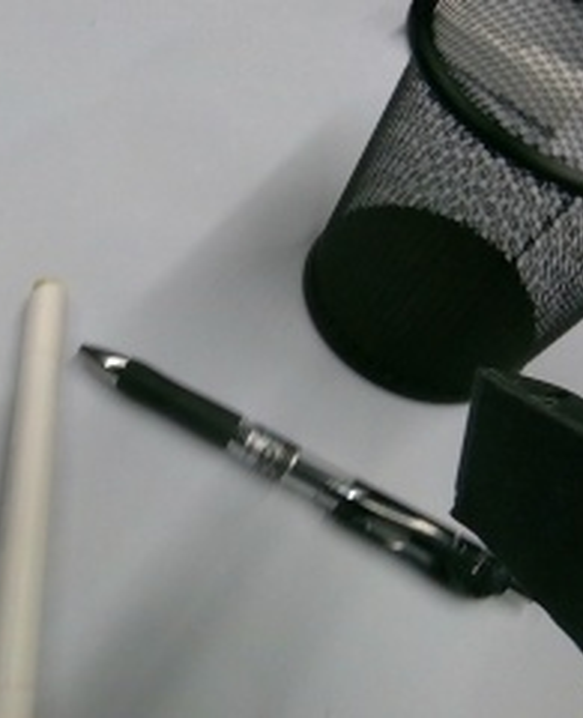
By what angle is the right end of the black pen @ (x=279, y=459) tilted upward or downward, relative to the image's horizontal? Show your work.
Ends: right (x=509, y=591); left (x=83, y=346)
Result: Down by 30 degrees.
